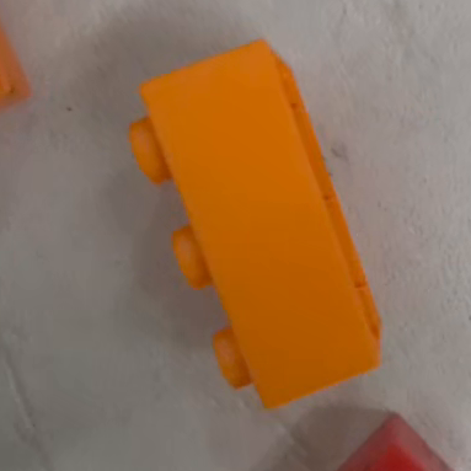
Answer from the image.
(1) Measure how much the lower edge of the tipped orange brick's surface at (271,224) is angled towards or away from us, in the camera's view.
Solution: away by 3 degrees
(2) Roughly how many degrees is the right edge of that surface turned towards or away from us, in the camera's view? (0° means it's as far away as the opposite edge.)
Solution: towards by 7 degrees
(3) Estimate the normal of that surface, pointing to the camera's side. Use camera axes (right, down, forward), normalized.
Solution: (-0.17, 0.07, -0.98)
